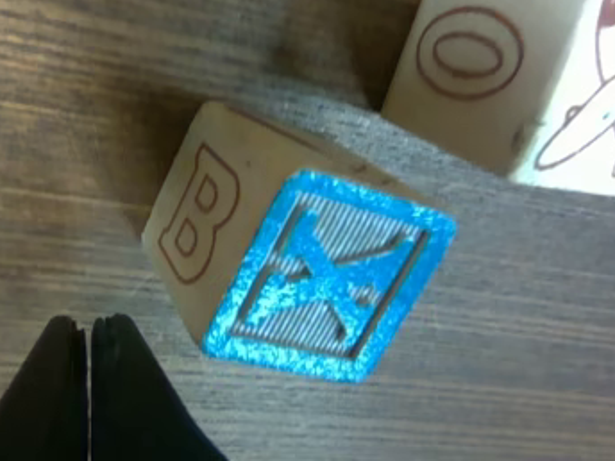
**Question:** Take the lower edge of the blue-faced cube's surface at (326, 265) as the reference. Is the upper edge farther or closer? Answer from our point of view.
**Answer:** closer

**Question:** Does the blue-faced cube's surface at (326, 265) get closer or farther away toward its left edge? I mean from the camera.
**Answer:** closer

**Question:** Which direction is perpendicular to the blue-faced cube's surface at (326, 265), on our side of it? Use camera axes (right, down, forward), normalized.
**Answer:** x=0.43, y=0.46, z=-0.78

